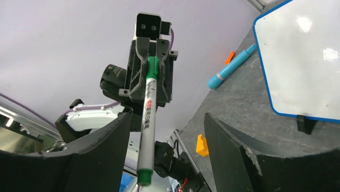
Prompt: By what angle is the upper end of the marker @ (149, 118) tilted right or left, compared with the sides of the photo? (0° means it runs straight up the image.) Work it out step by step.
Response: Ends: upper (153, 56); lower (144, 186)
Result: right by 4°

